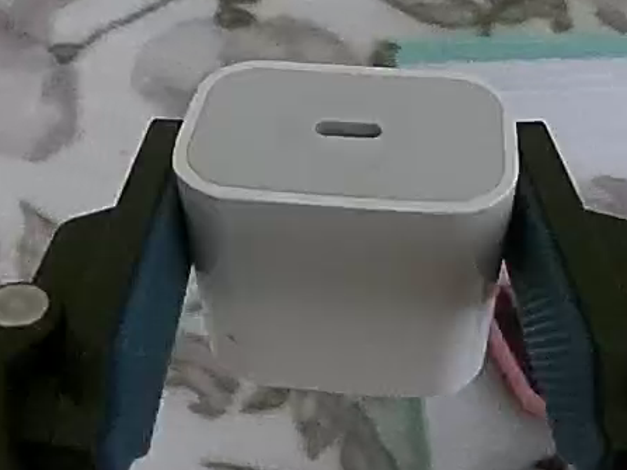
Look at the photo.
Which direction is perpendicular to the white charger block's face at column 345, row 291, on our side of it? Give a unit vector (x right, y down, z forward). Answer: [-0.09, 0.76, -0.65]
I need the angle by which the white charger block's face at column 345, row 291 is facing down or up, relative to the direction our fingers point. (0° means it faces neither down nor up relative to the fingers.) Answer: Down by 14 deg
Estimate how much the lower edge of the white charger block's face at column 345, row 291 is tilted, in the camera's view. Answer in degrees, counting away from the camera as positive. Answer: 53
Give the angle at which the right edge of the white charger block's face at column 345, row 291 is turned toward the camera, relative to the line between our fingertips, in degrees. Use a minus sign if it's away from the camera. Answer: 4
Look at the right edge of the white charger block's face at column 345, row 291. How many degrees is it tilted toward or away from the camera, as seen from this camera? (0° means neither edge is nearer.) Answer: Toward the camera by 6 deg
